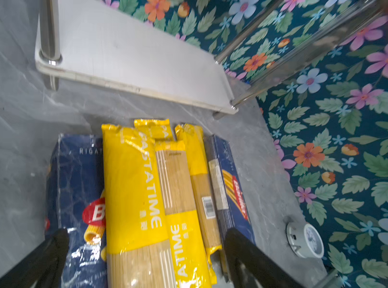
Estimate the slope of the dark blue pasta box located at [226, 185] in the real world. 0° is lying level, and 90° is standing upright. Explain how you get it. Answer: Ends: lower [240, 245]; upper [213, 134]
Axis, upper to lower (right, down, forward): (0.16, 0.88, -0.44)
Up: (0.67, -0.38, -0.64)
Result: 3°.
